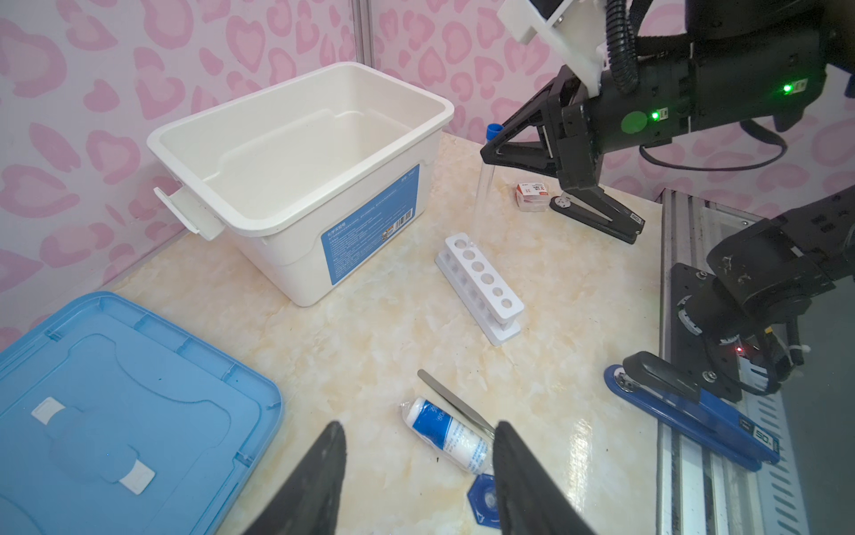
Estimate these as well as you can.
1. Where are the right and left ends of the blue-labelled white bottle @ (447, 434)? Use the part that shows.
(493, 469) and (406, 403)
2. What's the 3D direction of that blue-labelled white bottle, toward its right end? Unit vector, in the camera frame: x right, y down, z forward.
(0.85, 0.44, -0.29)
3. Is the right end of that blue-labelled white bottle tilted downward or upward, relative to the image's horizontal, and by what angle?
downward by 37 deg
